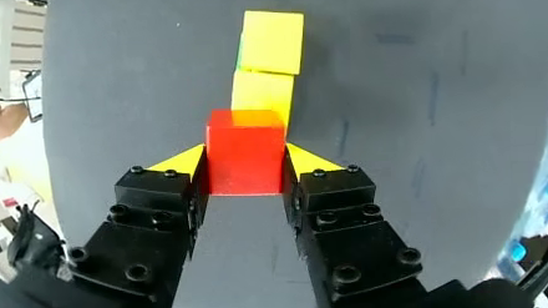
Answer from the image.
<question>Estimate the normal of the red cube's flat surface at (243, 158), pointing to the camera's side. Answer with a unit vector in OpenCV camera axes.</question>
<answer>x=0.11, y=0.36, z=-0.93</answer>
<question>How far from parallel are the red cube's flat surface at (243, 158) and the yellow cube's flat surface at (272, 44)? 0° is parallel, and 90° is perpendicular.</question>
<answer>12 deg</answer>
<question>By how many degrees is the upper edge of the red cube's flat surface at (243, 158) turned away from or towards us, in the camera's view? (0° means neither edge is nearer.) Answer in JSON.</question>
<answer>{"direction": "towards", "degrees": 22}</answer>
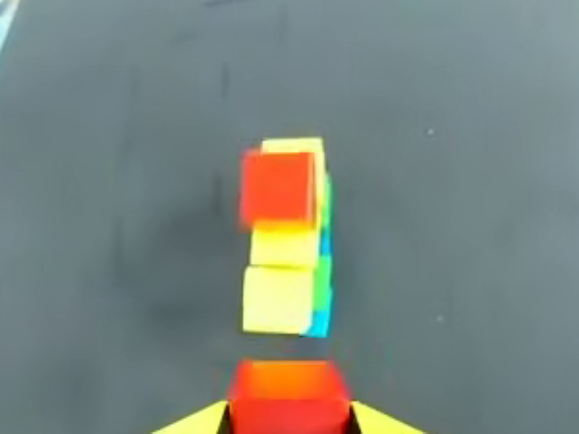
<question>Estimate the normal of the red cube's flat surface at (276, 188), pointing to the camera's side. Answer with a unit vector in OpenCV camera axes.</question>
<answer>x=-0.12, y=-0.22, z=-0.97</answer>
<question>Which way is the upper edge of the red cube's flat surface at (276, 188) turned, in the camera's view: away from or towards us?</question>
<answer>away</answer>
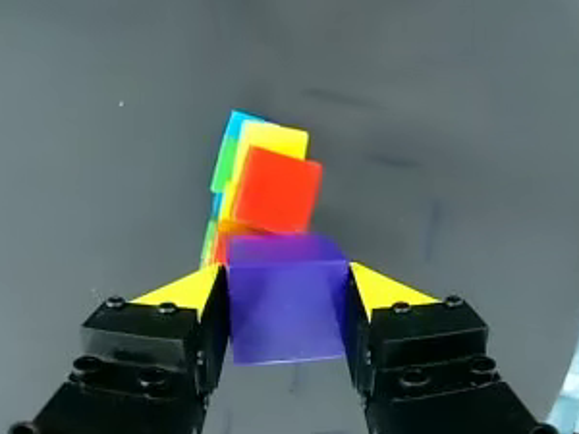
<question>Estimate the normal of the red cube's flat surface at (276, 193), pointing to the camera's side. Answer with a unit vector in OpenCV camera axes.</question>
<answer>x=0.17, y=0.15, z=-0.97</answer>
